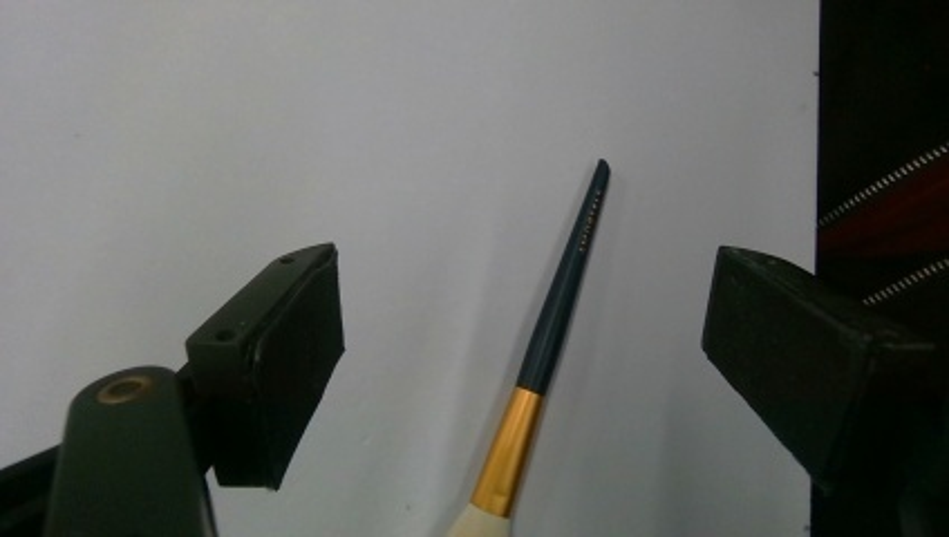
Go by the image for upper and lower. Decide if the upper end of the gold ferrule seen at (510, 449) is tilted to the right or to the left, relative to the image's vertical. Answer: right
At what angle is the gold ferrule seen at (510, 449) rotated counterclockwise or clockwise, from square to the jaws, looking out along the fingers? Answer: CW by 23°
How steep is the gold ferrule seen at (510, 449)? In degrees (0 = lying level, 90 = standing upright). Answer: 4°
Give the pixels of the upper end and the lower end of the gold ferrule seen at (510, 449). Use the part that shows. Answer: (530, 391) and (488, 511)
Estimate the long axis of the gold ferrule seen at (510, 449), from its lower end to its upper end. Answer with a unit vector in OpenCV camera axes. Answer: [0.35, -0.92, 0.15]
